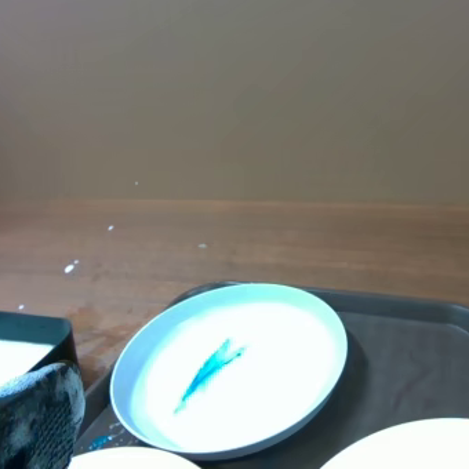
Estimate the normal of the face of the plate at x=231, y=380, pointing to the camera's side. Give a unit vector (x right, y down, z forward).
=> x=-0.18, y=-0.87, z=-0.45
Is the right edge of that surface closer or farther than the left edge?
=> Closer.
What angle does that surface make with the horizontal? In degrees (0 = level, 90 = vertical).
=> 2°.
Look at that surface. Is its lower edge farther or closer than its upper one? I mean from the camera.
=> Closer.
